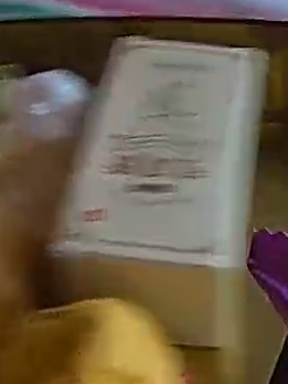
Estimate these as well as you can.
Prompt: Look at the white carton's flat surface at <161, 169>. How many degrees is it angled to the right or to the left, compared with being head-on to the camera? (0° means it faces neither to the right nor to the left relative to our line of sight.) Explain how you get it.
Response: Normal (right, down, forward): x=-0.07, y=-0.62, z=-0.78
Result: 3 degrees left

